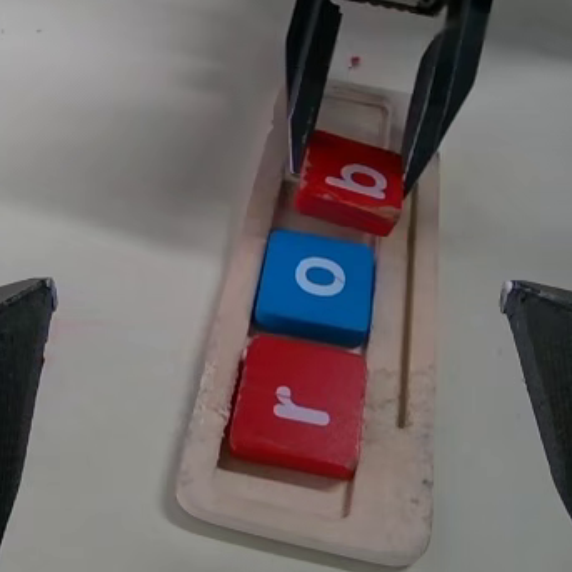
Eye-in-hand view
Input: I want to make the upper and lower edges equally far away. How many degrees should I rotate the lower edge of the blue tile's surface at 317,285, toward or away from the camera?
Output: turn it away from the camera by 36°
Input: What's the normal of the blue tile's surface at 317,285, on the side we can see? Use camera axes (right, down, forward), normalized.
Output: x=0.09, y=-0.59, z=-0.80
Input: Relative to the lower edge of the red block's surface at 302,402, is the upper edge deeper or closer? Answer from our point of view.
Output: deeper
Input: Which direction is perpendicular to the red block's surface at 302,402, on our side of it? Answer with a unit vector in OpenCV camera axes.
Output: x=0.11, y=-0.58, z=-0.81
